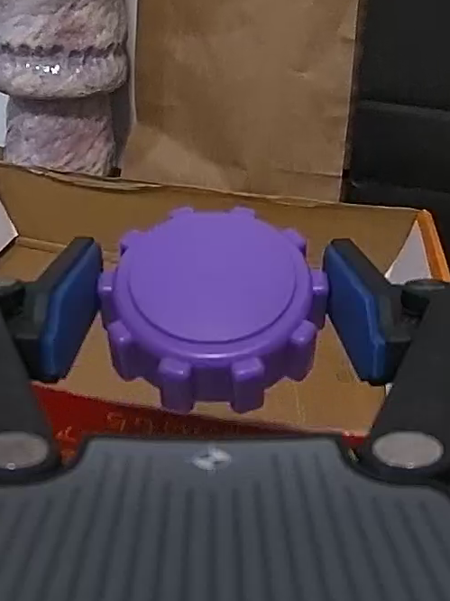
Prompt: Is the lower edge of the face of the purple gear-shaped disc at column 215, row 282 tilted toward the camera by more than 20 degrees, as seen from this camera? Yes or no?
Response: yes

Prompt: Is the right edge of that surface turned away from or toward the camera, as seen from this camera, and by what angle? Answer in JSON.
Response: {"direction": "away", "degrees": 2}

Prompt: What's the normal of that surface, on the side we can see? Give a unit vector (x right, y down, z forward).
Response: x=0.03, y=-0.57, z=-0.82

